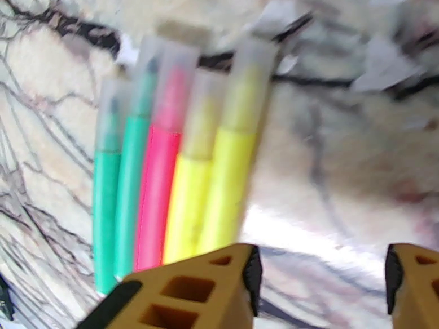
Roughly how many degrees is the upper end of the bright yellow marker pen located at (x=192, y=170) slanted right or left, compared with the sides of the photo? right by 10 degrees
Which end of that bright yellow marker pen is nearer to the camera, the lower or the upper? the upper end
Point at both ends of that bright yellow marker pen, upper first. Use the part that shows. (x=212, y=71) and (x=178, y=267)
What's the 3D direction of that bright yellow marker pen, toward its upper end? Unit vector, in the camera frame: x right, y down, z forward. (0.20, -0.93, -0.32)
